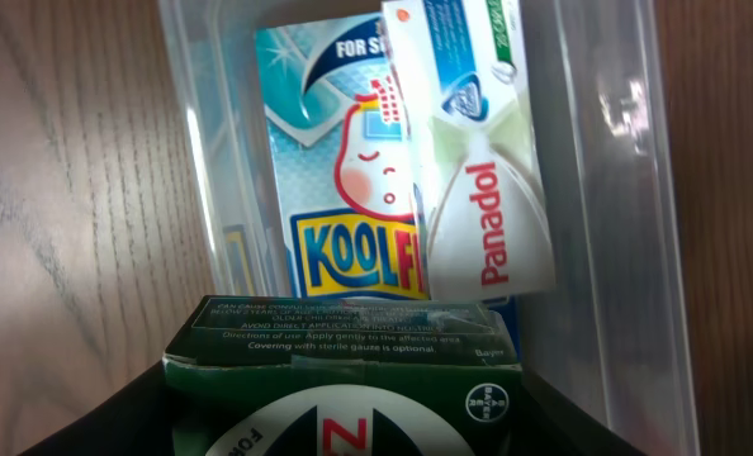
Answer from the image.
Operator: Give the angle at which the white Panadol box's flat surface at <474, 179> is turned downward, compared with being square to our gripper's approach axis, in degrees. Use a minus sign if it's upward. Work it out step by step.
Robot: Normal (right, down, forward): (0.02, 0.14, -0.99)
Fingers: (-0.06, -0.42, 0.91)
Result: -17
